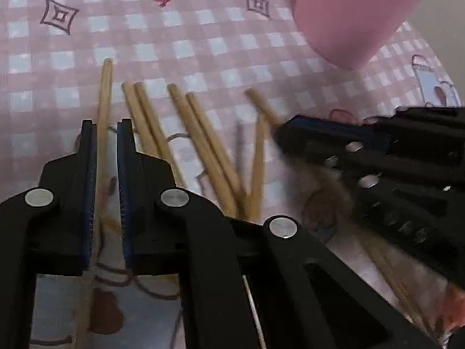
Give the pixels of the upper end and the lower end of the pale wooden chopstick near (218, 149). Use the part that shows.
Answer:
(188, 92) and (246, 206)
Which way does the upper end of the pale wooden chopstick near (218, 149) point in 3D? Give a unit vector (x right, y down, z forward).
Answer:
(-0.45, -0.88, 0.11)
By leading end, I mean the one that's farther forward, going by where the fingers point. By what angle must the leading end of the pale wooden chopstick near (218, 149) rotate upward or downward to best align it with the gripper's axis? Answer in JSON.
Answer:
{"turn": "down", "degrees": 37}
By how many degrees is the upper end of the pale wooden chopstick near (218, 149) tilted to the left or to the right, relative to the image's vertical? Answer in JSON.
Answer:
{"direction": "left", "degrees": 27}
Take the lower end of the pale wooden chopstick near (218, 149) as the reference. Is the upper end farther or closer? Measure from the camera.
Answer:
farther
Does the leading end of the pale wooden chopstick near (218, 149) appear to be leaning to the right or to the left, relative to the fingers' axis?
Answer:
left
